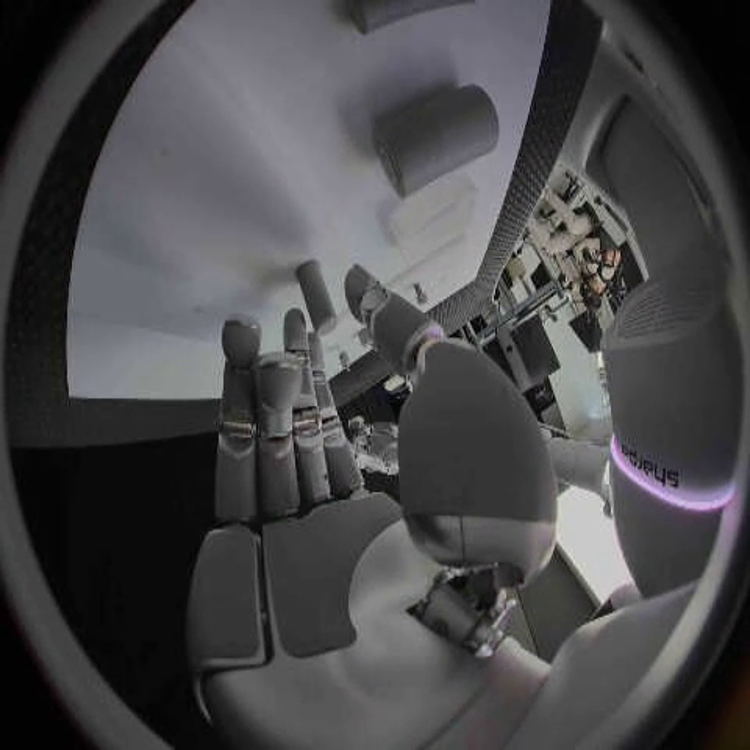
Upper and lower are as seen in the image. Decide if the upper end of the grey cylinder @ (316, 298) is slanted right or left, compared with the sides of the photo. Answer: left
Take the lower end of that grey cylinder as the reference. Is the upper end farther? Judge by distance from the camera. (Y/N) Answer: Y
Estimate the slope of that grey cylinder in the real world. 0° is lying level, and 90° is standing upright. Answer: 88 degrees
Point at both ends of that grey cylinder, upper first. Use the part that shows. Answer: (304, 263) and (328, 332)
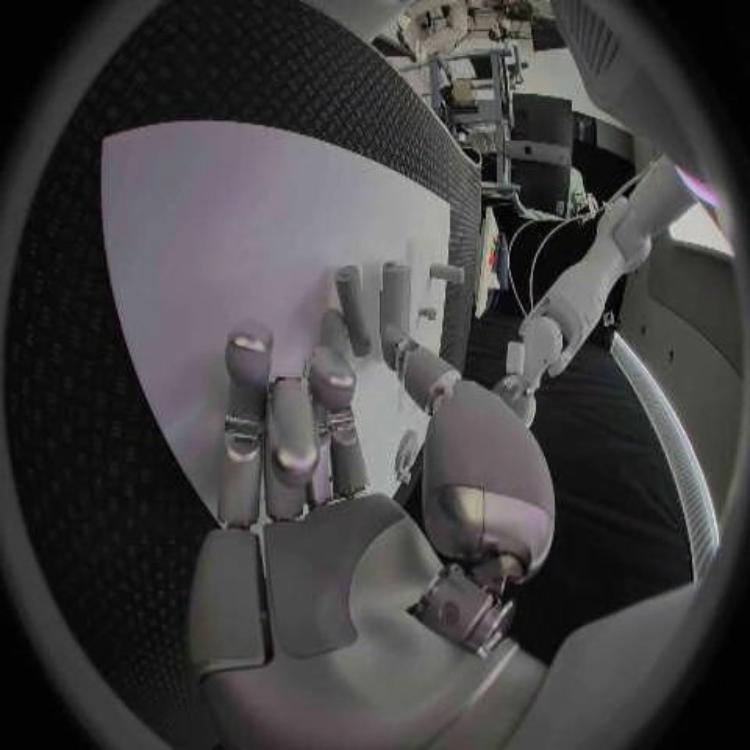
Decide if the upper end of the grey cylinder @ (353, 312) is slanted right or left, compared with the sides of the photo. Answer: left
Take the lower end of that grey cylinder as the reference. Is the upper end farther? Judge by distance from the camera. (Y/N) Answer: N
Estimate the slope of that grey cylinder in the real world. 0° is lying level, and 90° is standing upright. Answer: 4 degrees
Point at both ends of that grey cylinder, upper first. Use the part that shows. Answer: (343, 267) and (362, 356)
